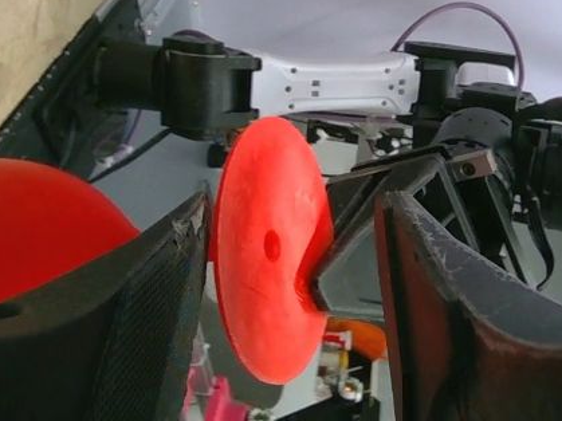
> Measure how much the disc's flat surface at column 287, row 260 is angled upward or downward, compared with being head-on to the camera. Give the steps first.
Normal (right, down, forward): [0.88, -0.09, -0.46]
Result: up by 7 deg
